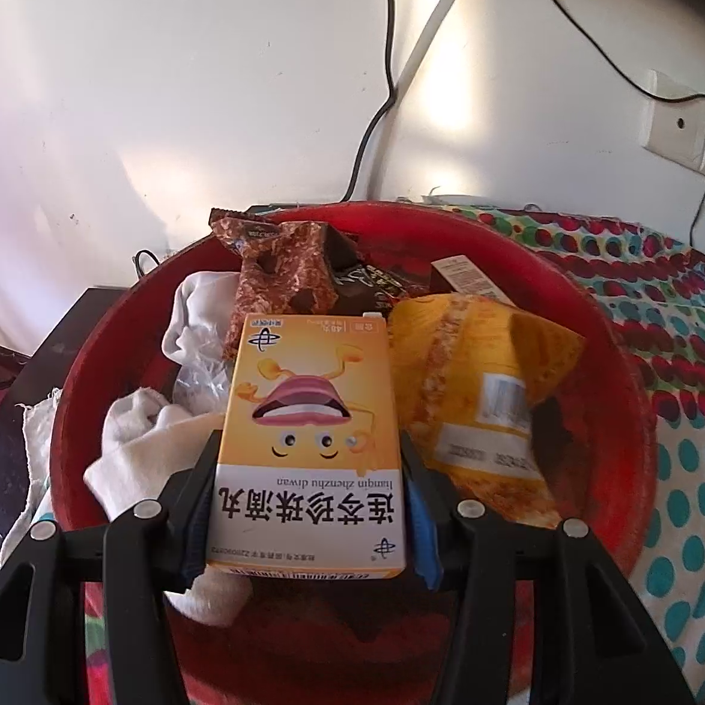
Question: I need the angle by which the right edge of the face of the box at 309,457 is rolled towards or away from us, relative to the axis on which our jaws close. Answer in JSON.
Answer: {"direction": "towards", "degrees": 2}

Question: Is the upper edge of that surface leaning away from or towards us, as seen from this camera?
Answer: Away.

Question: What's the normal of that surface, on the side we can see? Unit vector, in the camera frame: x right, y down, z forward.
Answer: (0.07, -0.62, -0.78)

